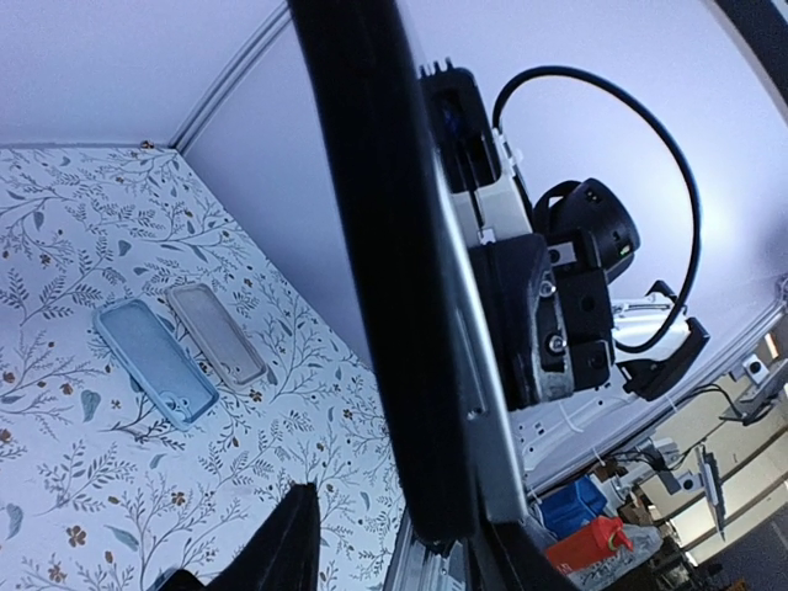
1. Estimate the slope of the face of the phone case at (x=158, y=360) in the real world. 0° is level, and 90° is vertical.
1°
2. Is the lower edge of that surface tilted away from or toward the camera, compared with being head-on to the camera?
Toward
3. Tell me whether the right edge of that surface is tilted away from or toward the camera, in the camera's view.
Away
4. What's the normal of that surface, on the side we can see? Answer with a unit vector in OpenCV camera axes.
[0.71, -0.61, -0.34]
